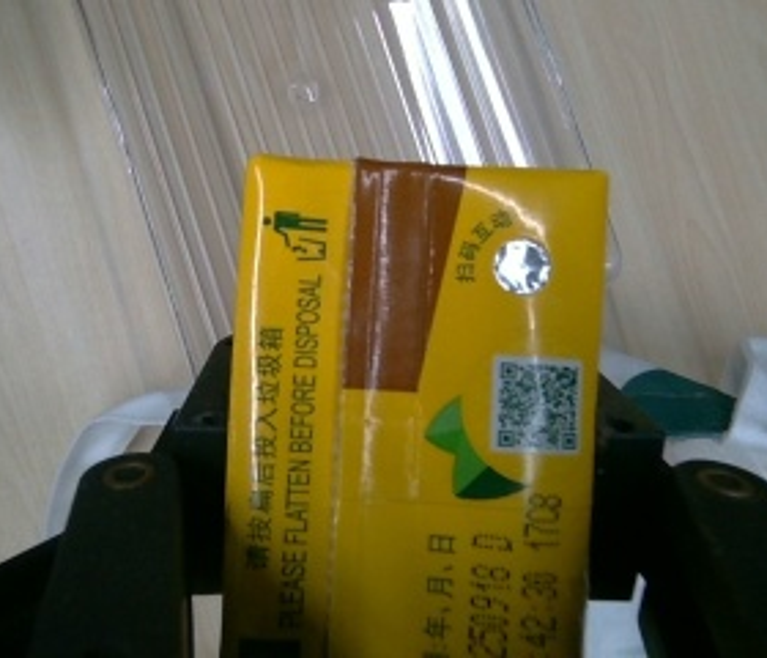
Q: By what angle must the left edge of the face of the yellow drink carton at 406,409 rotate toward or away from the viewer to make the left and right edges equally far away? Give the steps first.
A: Normal (right, down, forward): [0.03, 0.00, -1.00]
Result: Turn it 4 deg away from the viewer.
